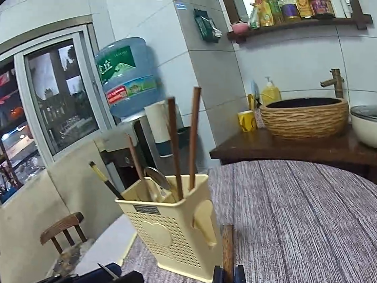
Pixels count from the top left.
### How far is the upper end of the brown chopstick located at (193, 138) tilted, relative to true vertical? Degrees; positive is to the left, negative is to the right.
-20

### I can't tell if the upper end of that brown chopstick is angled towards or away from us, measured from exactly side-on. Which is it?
towards

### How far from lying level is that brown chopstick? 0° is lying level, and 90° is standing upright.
70°

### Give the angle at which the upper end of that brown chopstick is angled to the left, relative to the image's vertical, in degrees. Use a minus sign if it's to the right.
-3

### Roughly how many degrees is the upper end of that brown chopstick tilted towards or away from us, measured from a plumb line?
1° towards

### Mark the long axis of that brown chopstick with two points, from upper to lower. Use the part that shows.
(197, 86) and (191, 190)

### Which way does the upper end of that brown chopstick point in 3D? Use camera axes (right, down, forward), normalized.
[0.03, -0.98, -0.21]

